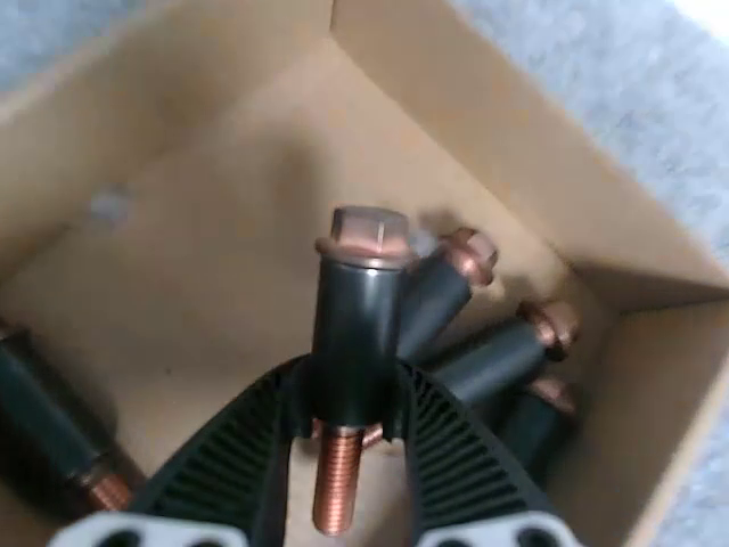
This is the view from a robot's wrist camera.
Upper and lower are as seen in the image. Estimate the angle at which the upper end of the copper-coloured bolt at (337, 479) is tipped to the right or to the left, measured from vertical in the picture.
8° right.
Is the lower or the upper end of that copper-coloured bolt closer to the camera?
Upper.
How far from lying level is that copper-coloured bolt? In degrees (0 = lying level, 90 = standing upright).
24°.
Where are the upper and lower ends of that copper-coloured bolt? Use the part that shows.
(344, 428) and (330, 535)
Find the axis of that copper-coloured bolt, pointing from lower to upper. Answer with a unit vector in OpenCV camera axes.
[0.13, -0.98, -0.13]
